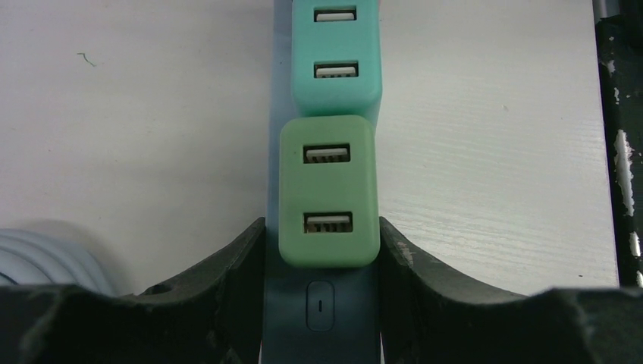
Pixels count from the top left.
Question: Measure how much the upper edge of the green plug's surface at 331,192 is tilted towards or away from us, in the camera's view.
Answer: Away from us by 10 deg

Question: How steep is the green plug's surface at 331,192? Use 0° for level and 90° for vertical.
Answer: 7 deg

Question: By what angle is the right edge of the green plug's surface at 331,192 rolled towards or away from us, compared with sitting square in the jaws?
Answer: Towards us by 4 deg

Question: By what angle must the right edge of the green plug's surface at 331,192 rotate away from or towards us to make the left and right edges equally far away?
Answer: Turn it away from us by 3 deg

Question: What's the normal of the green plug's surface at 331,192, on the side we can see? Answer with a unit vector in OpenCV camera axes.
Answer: (-0.09, -0.20, -0.98)

